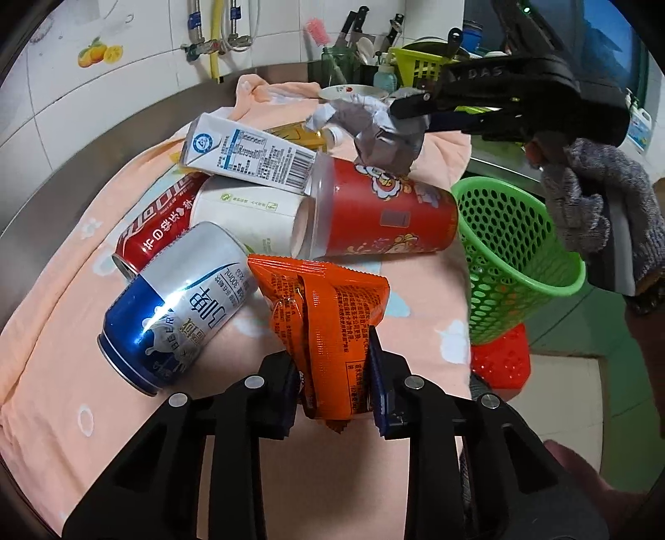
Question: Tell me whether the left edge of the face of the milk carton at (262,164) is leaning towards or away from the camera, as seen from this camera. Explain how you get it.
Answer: Normal (right, down, forward): (0.60, 0.35, -0.71)
Result: towards

